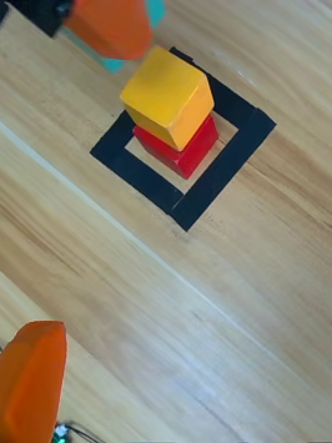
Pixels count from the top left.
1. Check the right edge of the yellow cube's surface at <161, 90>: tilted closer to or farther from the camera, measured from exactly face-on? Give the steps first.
Normal (right, down, forward): x=-0.25, y=-0.20, z=-0.95
Result: Closer to the camera.
